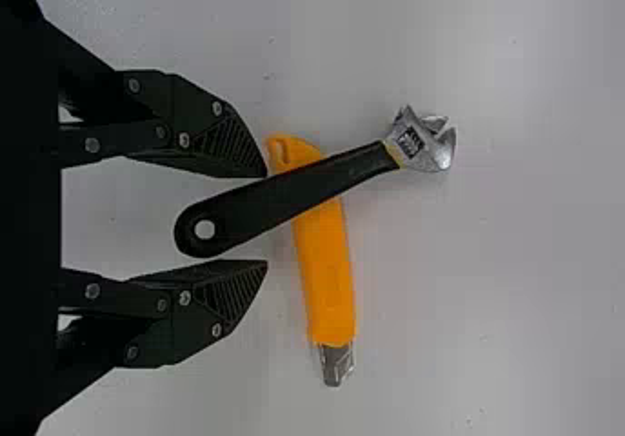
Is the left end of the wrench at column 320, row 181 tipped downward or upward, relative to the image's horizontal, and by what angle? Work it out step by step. Ends: left column 175, row 241; right column 453, row 126
Result: 23° downward
